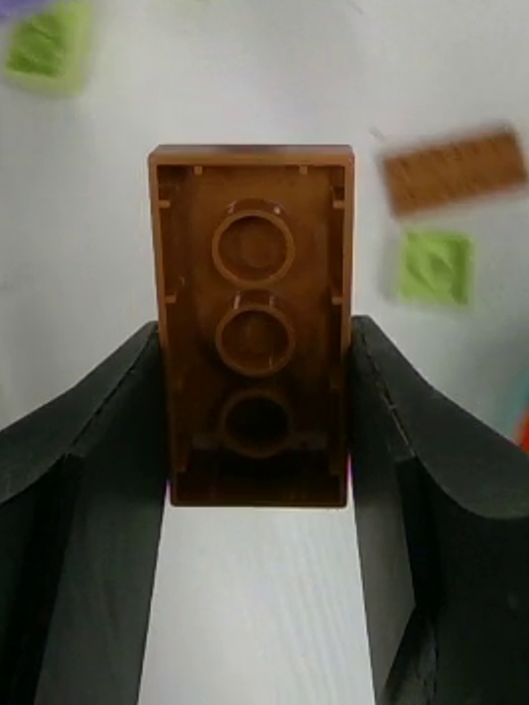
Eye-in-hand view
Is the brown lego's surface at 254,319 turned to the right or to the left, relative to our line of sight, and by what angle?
left by 2°
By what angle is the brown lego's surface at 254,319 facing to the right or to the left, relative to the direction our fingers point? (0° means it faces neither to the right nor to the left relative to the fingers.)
right by 1°
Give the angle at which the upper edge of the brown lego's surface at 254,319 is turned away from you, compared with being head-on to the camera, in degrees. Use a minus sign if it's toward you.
-20
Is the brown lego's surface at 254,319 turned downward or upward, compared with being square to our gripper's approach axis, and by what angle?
up by 36°
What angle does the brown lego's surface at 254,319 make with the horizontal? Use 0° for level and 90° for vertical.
26°
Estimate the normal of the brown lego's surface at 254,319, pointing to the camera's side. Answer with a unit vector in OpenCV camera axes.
(-0.01, 0.38, -0.93)
